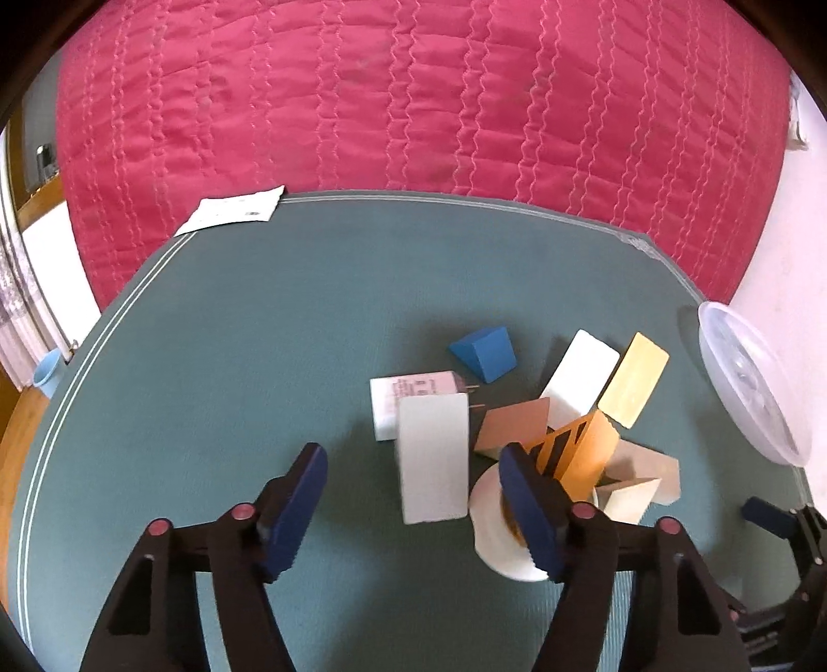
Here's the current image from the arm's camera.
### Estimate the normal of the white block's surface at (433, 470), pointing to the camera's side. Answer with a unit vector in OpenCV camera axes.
(0.13, -0.02, -0.99)

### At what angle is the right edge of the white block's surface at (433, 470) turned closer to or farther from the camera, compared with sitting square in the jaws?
7° farther

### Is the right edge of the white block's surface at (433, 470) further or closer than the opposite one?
further

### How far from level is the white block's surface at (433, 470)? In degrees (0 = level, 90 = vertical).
46°

